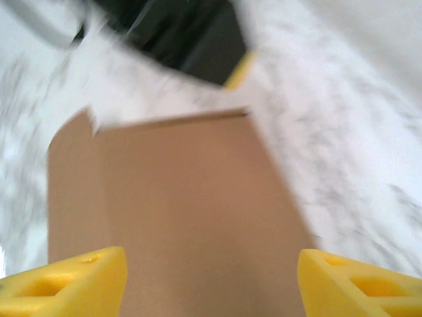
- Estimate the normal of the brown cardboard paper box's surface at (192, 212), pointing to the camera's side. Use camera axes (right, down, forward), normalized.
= x=0.23, y=-0.51, z=-0.83
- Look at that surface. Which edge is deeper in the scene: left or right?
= Right.
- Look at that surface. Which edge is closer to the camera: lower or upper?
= Lower.
